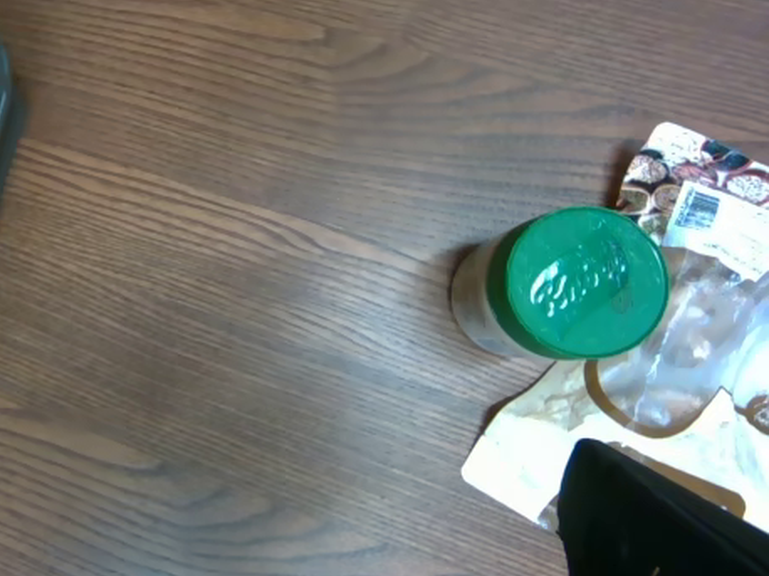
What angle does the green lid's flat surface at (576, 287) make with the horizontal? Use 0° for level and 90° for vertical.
1 degree

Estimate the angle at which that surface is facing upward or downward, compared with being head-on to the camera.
8 degrees up

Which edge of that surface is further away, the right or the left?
right

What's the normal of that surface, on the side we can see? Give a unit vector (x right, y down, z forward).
(0.18, -0.12, -0.98)

